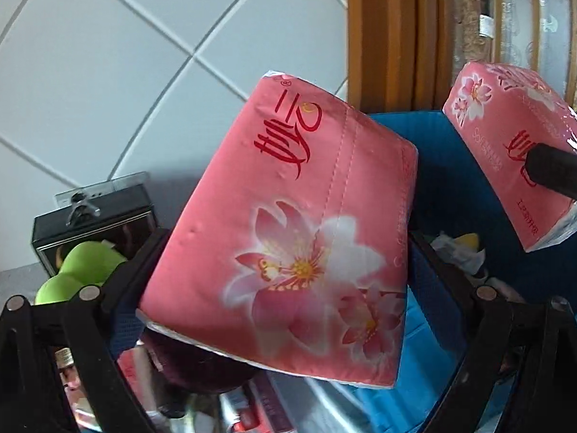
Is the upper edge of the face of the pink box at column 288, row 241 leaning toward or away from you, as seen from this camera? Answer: Away
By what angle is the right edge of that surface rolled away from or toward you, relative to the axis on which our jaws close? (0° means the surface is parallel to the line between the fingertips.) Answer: Away by 14°
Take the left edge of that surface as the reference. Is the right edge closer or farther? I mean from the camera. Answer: Farther
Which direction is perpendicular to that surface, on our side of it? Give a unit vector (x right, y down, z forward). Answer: x=0.27, y=-0.30, z=-0.92
